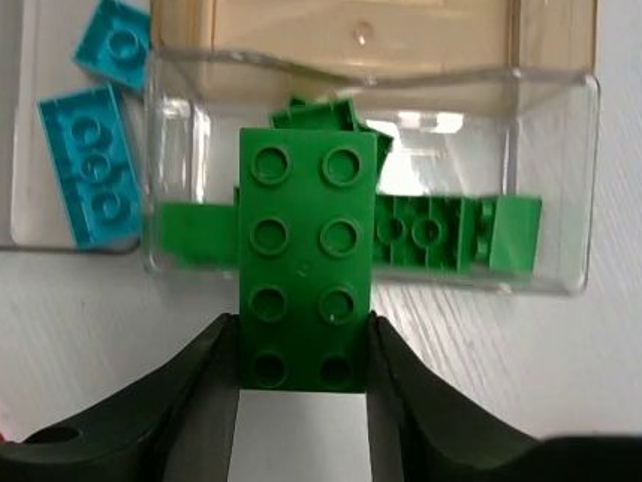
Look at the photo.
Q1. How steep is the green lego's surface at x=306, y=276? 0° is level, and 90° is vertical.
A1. 11°

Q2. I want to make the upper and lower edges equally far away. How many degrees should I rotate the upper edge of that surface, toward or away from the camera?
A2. turn it 10° away from the camera

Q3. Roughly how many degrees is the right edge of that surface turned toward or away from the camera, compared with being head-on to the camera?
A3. 4° toward the camera

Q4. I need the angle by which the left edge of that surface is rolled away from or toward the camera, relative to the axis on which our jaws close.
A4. 1° away from the camera

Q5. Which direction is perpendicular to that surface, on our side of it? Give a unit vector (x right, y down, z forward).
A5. x=-0.04, y=0.11, z=-0.99

